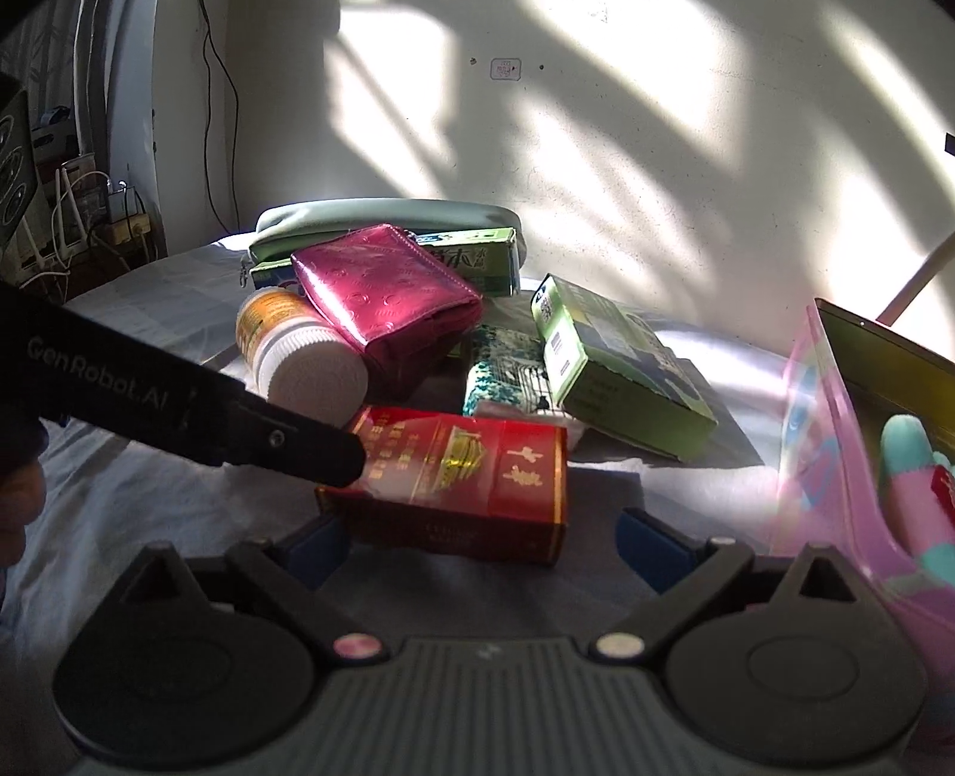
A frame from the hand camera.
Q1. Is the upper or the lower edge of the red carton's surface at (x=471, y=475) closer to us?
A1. lower

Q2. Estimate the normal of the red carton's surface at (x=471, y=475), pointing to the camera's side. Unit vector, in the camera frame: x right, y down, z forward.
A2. [0.03, -0.84, -0.54]

